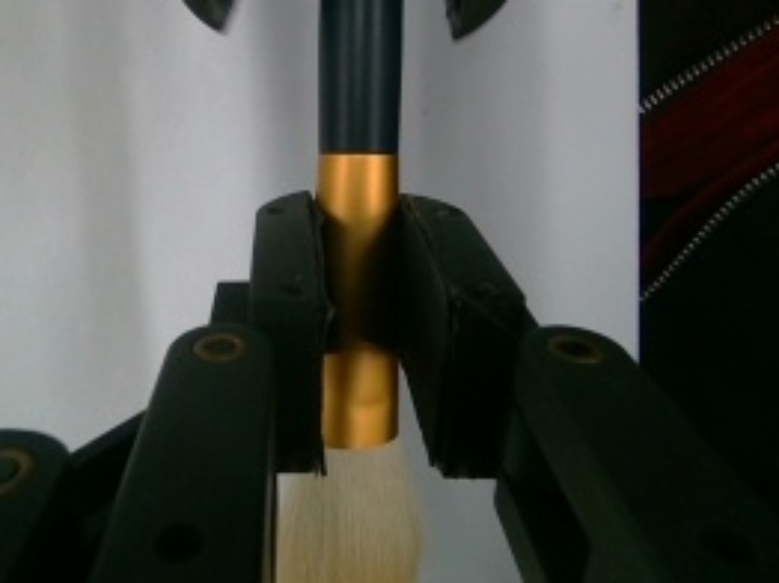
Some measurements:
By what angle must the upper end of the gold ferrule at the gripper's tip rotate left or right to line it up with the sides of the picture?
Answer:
Turn it 1° right
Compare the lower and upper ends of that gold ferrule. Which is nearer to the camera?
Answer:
The upper end
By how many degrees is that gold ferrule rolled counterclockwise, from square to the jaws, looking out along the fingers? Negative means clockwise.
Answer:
2
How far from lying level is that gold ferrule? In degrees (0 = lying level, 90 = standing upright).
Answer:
1°
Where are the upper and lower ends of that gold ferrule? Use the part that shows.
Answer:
(x=360, y=155) and (x=365, y=448)
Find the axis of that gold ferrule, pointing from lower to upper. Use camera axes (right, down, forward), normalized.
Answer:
(-0.01, -0.98, -0.20)
